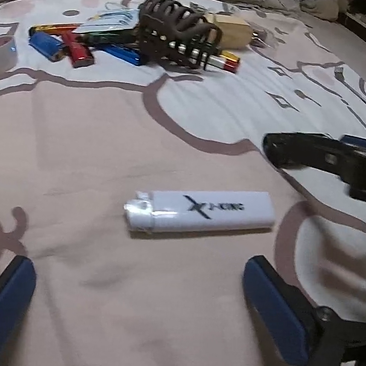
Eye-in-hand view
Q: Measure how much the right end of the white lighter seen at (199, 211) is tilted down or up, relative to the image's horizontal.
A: 0 deg
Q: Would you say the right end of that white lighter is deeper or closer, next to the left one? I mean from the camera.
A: deeper
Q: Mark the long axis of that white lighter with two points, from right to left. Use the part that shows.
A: (274, 211) and (124, 211)
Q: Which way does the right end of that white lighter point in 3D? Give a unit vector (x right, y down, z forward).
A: [0.97, 0.03, 0.23]
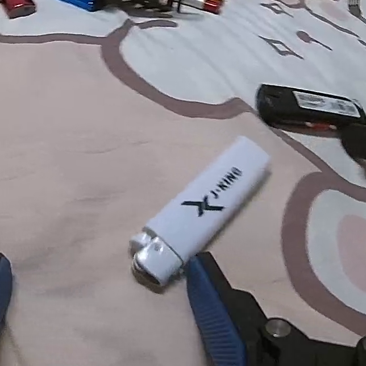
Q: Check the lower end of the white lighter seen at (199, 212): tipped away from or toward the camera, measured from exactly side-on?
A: toward the camera
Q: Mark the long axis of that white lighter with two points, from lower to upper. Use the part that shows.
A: (135, 273) and (260, 147)
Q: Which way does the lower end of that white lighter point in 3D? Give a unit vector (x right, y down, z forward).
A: [-0.62, 0.56, -0.54]
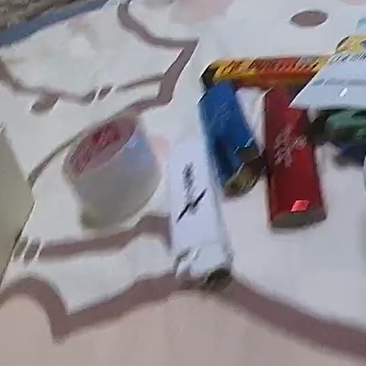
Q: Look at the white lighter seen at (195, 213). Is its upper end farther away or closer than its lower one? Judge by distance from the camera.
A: farther away
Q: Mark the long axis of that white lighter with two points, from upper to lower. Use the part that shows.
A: (186, 138) and (209, 287)
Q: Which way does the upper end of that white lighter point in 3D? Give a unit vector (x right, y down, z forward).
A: [-0.08, -0.62, 0.78]
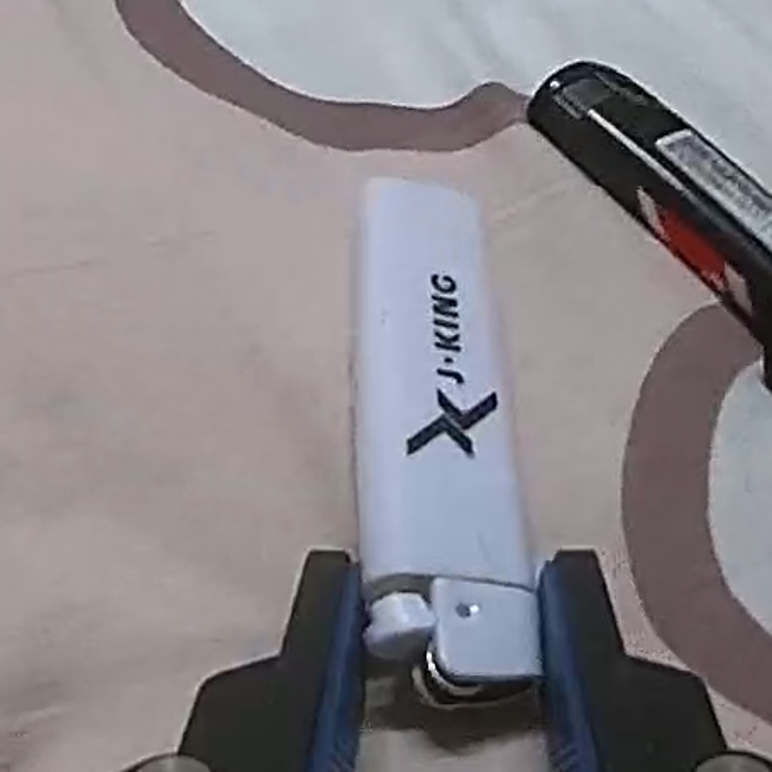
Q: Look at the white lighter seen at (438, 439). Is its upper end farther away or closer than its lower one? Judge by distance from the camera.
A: farther away
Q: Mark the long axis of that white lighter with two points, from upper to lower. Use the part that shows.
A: (415, 175) and (460, 703)
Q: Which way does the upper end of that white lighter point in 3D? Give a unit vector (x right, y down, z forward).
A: [-0.04, -0.79, 0.62]
